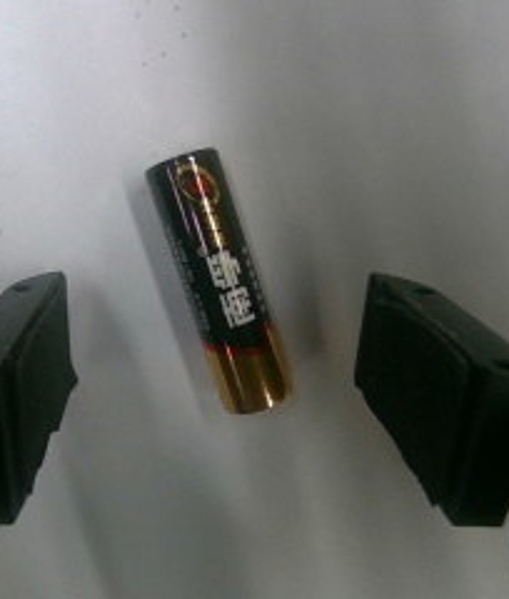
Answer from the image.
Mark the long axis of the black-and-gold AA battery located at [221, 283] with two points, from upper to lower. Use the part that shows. [176, 157] and [266, 408]
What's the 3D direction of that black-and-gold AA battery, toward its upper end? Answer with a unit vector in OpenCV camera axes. (-0.32, -0.93, -0.20)
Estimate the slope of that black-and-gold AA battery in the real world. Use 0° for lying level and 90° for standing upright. 1°
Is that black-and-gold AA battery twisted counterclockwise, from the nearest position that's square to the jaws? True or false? true
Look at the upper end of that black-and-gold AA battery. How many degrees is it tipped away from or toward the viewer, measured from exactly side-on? 9° toward
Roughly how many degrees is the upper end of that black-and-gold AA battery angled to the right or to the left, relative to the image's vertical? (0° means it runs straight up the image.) 20° left
